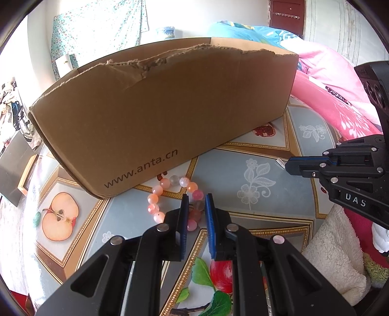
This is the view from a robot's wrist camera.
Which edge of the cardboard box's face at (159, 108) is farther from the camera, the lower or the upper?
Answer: Lower
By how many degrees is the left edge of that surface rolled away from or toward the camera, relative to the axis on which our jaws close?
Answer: Toward by 31 degrees
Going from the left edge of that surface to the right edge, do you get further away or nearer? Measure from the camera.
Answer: Further away
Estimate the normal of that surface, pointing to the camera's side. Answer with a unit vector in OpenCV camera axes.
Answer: x=0.52, y=0.65, z=-0.55
